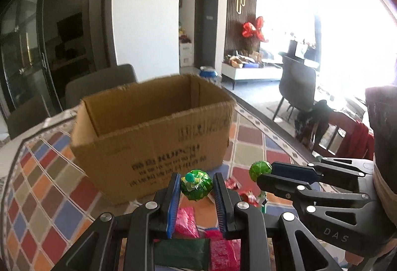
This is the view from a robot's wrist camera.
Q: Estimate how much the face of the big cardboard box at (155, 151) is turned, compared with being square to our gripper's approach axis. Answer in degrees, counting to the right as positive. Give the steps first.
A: Normal (right, down, forward): (0.47, 0.60, -0.65)
Fingers: (-0.02, -0.25, 0.97)
Result: 30
